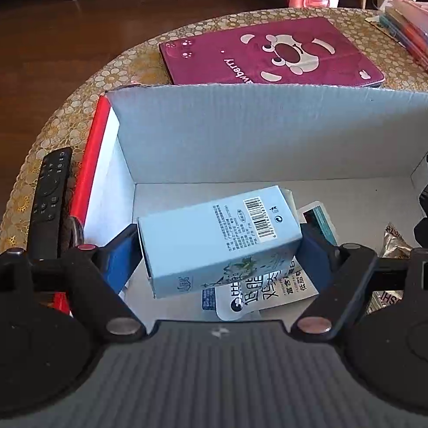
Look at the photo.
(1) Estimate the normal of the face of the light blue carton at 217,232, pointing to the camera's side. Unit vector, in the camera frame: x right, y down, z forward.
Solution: (0.07, -0.51, -0.85)
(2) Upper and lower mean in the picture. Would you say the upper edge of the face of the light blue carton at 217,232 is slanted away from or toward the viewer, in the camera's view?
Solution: Away from the viewer
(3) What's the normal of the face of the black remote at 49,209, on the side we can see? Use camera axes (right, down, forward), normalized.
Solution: (-0.17, -0.48, -0.86)
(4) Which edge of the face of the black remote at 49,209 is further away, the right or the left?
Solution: The left edge
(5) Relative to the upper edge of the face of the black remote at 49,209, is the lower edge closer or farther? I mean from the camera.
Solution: Closer
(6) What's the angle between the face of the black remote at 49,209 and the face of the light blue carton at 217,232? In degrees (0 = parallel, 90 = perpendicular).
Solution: 14°
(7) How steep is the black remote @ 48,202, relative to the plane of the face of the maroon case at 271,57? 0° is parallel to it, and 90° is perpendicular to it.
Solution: 4°
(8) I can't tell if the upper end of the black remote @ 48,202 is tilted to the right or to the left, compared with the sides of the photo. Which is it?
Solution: To the right
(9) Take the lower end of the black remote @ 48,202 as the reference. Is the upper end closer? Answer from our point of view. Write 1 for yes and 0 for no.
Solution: 0
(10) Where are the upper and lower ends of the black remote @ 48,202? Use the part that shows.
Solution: 58,144 and 41,261
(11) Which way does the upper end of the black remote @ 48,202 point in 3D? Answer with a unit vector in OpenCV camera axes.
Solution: (-0.17, -0.85, 0.50)
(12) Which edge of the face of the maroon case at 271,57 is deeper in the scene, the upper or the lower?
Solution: The upper edge
